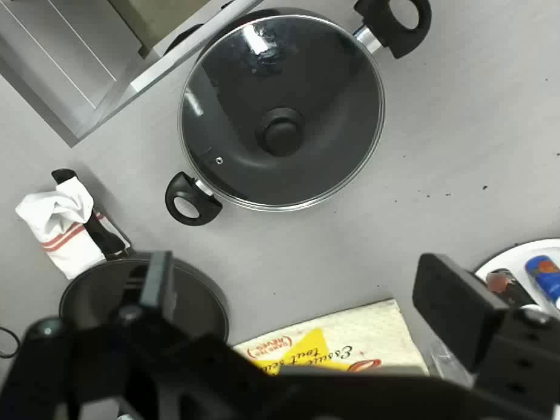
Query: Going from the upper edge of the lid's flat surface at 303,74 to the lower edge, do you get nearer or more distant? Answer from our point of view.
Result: More distant.
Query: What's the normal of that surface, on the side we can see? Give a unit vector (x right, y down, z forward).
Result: [-0.02, 0.61, -0.79]
